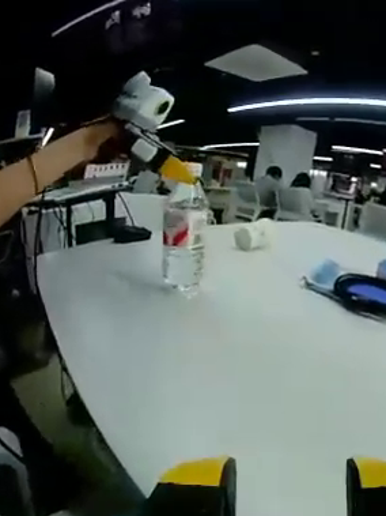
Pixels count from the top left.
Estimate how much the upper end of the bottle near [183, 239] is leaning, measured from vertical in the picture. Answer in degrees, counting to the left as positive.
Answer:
-4
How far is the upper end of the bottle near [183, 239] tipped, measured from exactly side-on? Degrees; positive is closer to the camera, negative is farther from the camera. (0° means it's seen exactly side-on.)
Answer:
11
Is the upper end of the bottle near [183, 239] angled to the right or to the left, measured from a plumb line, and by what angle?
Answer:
1 degree right
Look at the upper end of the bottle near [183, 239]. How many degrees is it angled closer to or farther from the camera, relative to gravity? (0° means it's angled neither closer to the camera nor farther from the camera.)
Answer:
1 degree farther
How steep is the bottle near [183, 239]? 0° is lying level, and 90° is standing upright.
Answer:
89 degrees
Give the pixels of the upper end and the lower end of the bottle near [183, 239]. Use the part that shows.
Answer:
[188, 182] and [181, 296]
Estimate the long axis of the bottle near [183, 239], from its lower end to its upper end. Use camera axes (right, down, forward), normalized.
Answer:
(0.04, -0.97, -0.25)
